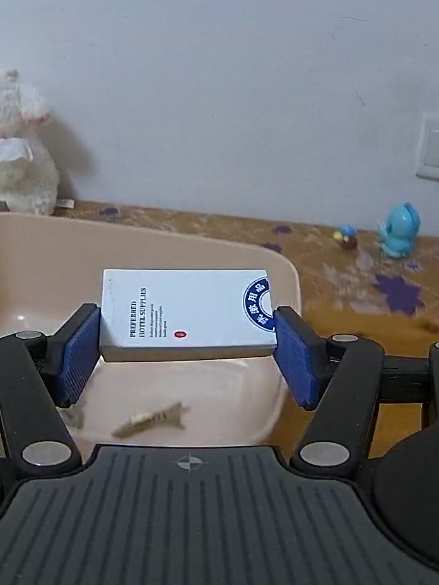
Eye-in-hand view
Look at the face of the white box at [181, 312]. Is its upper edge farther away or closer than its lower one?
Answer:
farther away
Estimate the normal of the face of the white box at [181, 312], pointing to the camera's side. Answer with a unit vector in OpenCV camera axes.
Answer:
(0.03, -0.52, -0.86)
